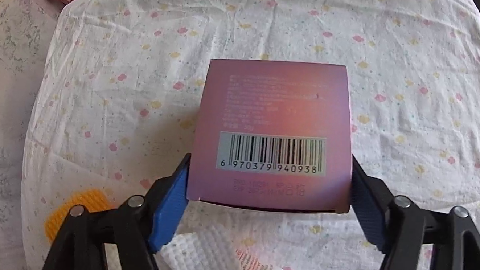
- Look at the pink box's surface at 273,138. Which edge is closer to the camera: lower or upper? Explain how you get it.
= Normal (right, down, forward): x=-0.15, y=-0.24, z=-0.96
Result: The lower edge
